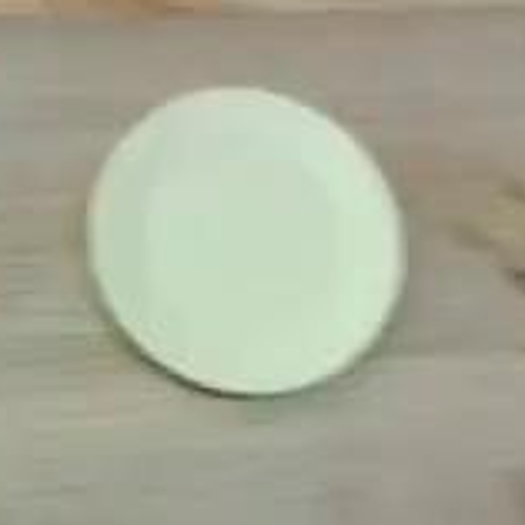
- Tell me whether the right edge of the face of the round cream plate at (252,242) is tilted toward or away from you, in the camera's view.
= away from me
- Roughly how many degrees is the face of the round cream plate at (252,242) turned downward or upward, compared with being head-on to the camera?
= upward by 25 deg
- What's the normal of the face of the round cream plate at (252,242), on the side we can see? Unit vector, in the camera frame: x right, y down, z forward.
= (0.33, -0.38, -0.86)
